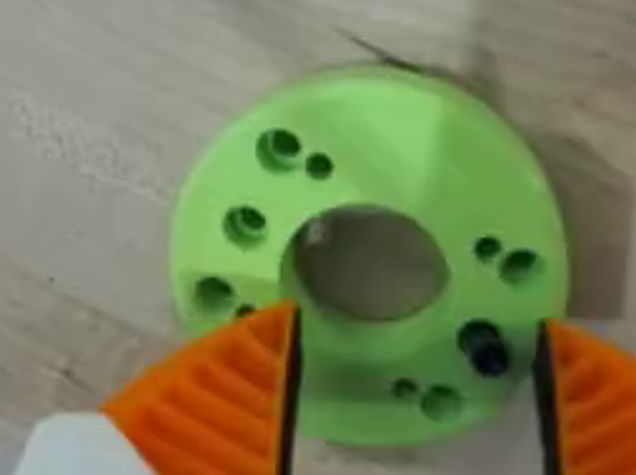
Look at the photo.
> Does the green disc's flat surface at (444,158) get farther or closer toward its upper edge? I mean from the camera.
Closer
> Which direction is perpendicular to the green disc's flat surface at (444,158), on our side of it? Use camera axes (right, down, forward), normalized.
[-0.17, 0.35, -0.92]
